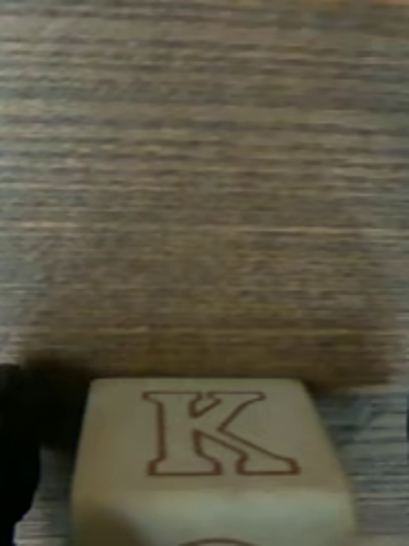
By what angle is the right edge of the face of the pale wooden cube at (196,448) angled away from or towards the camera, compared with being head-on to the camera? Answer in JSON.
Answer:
{"direction": "away", "degrees": 4}
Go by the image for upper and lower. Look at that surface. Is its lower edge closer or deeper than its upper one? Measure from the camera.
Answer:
Closer.
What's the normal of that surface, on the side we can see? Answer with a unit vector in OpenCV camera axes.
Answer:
x=0.04, y=-0.95, z=-0.30
